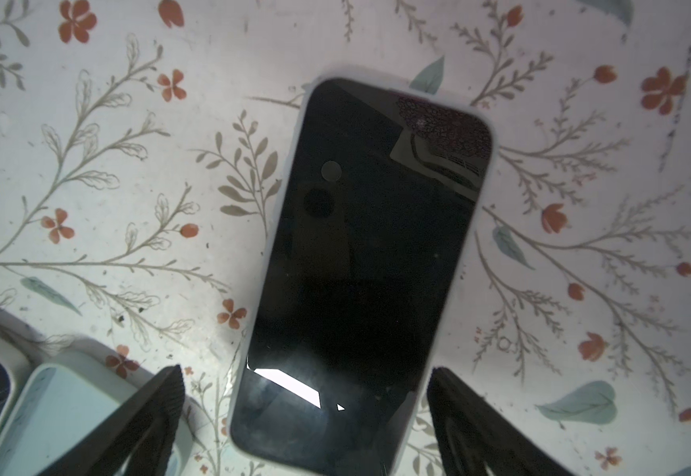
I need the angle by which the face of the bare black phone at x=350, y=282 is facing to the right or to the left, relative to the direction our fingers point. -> Left by 2°
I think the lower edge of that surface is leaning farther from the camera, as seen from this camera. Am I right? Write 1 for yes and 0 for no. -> 1
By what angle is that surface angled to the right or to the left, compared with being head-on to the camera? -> Right by 8°
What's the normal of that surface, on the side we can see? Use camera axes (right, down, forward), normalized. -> [0.12, 0.13, -0.98]
